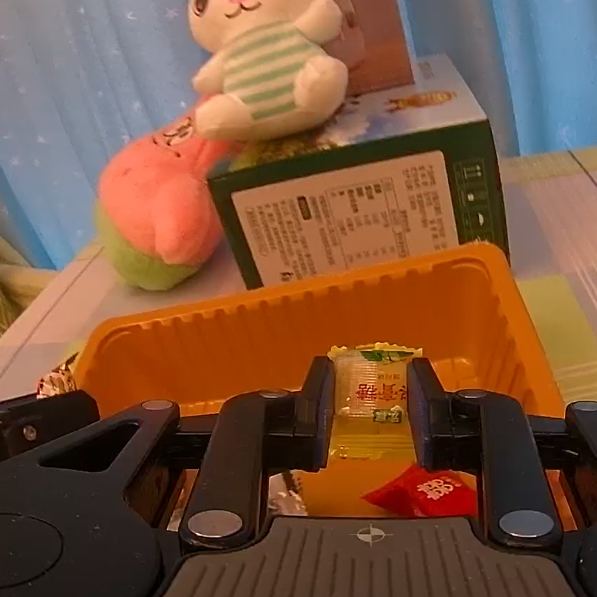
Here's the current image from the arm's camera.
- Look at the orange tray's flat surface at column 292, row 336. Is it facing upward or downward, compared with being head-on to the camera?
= downward
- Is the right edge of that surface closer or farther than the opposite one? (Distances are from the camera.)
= closer
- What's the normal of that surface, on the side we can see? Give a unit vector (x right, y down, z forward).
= (-0.14, 0.45, -0.88)
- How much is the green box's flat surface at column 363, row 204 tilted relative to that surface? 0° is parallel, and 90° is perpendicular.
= 6°
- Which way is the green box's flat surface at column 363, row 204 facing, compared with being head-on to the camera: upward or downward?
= downward
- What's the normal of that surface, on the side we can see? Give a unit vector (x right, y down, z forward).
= (-0.16, 0.54, -0.82)
